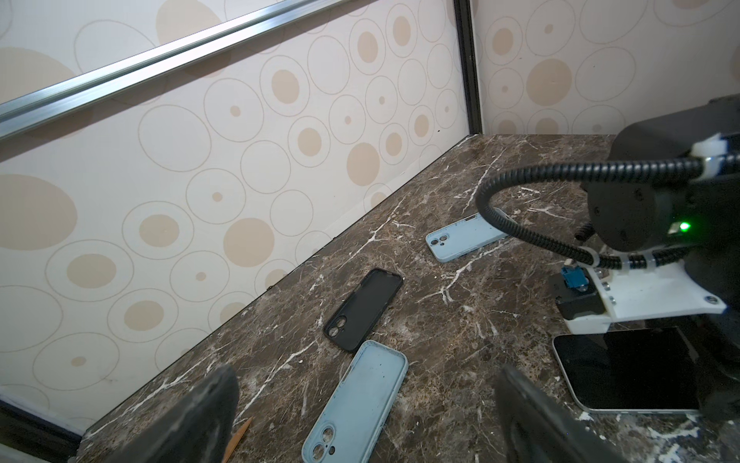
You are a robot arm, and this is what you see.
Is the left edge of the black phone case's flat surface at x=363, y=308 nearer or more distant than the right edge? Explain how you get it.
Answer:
Normal (right, down, forward): (-0.34, -0.78, -0.53)
Result: more distant
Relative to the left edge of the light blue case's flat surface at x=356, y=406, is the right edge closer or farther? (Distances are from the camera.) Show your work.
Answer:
Normal (right, down, forward): (-0.35, -0.77, -0.54)
Result: closer
